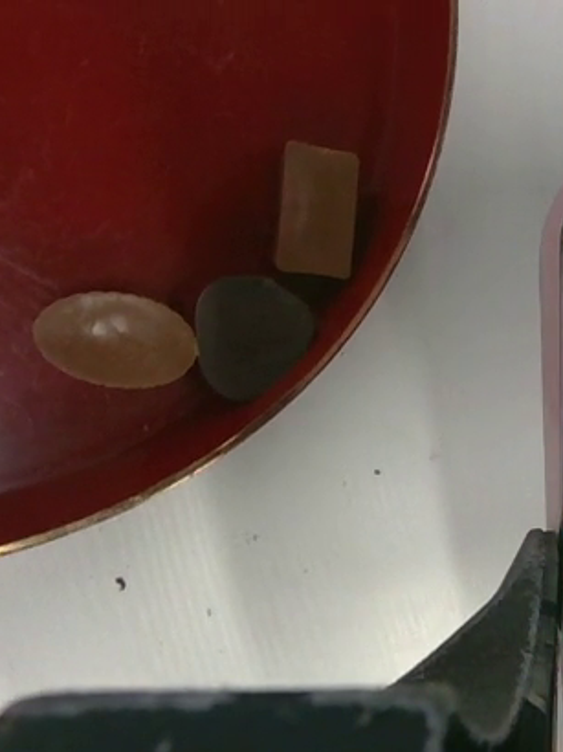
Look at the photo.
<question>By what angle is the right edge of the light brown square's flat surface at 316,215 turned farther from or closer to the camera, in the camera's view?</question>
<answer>13 deg farther</answer>
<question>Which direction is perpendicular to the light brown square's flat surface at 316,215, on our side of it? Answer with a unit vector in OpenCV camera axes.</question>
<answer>(0.19, 0.07, -0.98)</answer>
